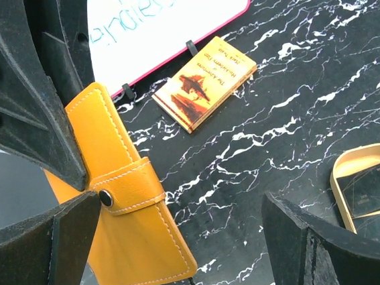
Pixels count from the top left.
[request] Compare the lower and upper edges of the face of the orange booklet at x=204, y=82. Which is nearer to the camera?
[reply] lower
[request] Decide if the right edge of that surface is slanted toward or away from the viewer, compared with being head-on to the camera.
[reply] toward
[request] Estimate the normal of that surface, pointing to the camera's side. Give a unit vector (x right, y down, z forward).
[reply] (-0.26, -0.37, -0.89)
